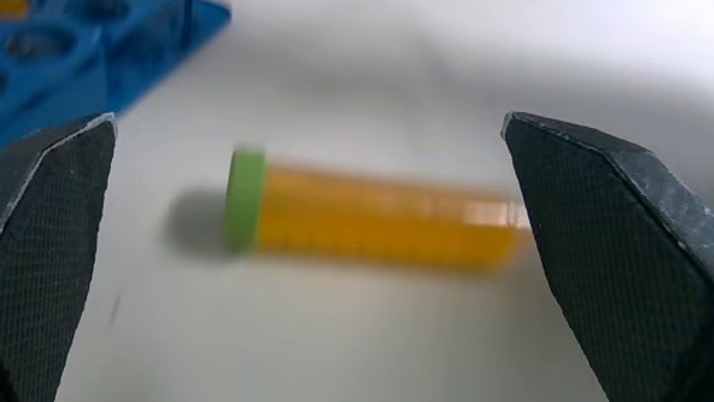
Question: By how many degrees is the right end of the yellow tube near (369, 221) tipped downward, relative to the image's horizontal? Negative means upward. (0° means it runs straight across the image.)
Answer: 6

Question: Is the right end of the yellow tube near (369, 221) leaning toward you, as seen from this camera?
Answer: Nope

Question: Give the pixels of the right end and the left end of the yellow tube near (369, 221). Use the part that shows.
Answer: (527, 237) and (225, 206)

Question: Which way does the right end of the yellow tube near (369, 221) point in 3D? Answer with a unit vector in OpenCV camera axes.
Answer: [0.97, 0.09, 0.23]

